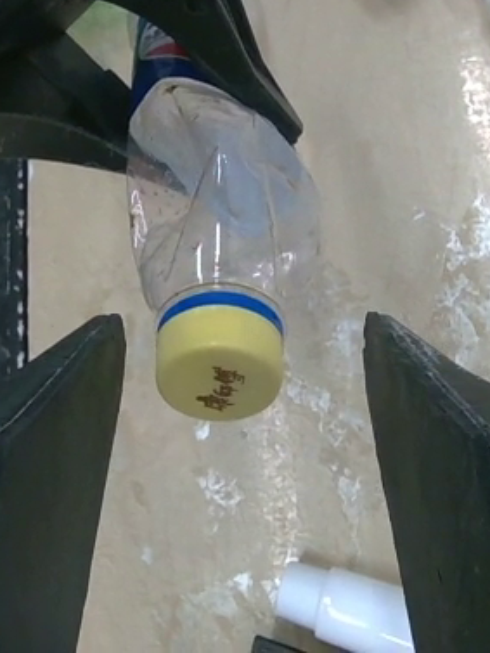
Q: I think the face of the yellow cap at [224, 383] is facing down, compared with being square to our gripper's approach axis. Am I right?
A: no
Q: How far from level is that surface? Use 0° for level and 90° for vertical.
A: 54 degrees
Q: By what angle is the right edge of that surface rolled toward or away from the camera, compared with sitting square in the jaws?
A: toward by 1 degree
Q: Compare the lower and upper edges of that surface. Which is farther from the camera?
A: lower
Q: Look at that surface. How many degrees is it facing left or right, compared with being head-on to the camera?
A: left by 4 degrees
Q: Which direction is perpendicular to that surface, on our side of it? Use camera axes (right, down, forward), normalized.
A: x=-0.03, y=0.70, z=-0.71
